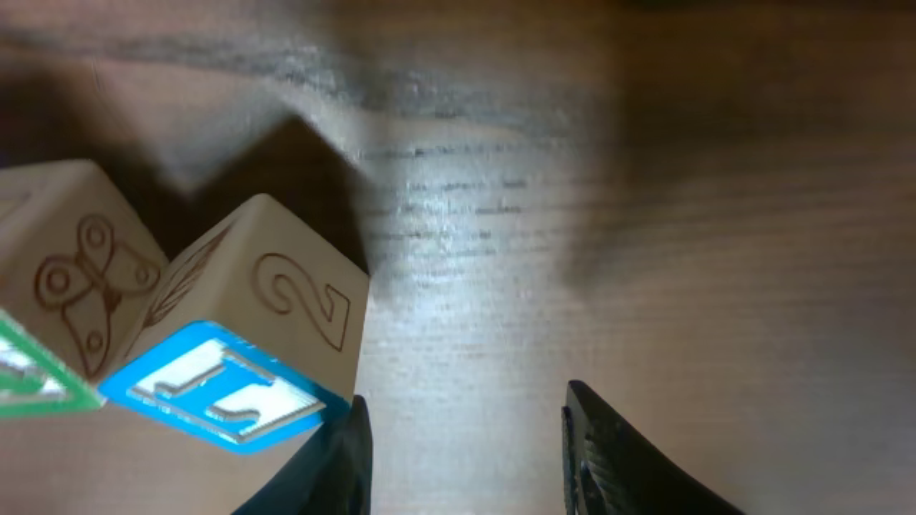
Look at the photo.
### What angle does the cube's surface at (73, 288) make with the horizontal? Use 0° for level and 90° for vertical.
88°

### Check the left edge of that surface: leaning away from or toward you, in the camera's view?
toward

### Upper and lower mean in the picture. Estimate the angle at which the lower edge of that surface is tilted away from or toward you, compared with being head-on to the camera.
12° toward

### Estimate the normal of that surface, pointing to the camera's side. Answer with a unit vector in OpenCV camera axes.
(0.97, -0.19, -0.17)

